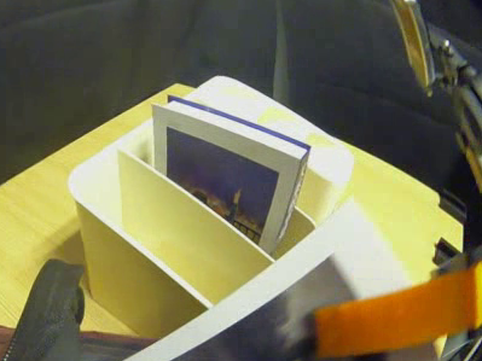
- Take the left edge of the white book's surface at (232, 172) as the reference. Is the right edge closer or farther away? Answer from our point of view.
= Closer
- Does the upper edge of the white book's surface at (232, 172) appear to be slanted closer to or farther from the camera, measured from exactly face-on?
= Closer
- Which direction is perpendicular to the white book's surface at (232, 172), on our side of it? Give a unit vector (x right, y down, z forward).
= (-0.48, 0.47, -0.74)
